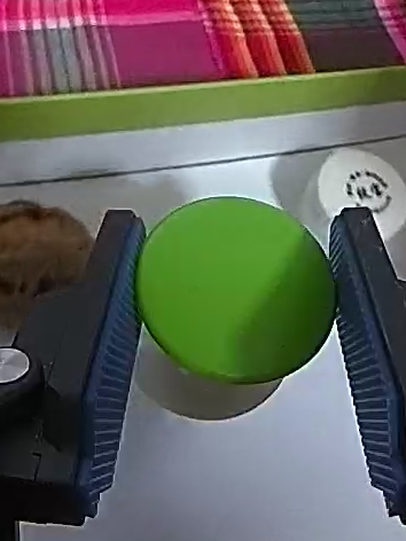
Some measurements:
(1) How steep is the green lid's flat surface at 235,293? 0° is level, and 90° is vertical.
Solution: 7 degrees
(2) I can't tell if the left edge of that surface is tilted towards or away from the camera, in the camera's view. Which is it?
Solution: Towards the camera
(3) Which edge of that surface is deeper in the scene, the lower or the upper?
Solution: The upper edge
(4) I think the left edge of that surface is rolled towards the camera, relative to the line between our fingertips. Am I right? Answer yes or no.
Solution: Yes
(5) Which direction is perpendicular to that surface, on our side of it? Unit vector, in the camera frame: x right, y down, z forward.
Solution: x=0.16, y=-0.31, z=-0.94
